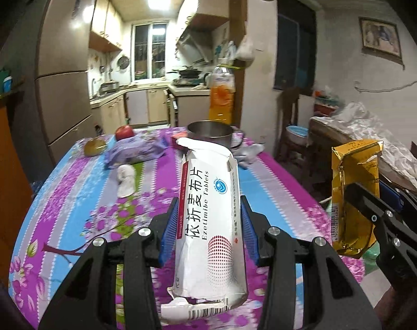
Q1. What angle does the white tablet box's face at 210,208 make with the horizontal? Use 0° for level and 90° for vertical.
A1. 25 deg

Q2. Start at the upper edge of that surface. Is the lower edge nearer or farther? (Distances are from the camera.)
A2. Nearer

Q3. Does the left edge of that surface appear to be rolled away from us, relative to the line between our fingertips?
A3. No

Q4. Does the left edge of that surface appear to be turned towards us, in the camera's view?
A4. Yes

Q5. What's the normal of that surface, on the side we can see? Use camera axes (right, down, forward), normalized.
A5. (0.36, -0.60, -0.71)

